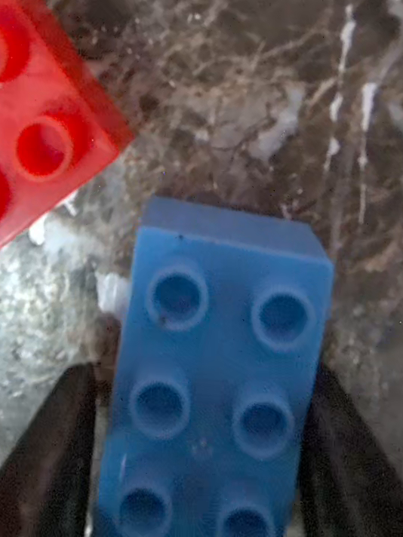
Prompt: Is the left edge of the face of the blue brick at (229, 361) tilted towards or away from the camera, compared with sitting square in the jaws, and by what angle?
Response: 3° away from the camera

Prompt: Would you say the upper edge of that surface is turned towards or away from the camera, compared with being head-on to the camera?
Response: Towards the camera

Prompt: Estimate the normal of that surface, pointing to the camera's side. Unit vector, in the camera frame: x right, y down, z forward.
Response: x=-0.03, y=0.32, z=-0.95

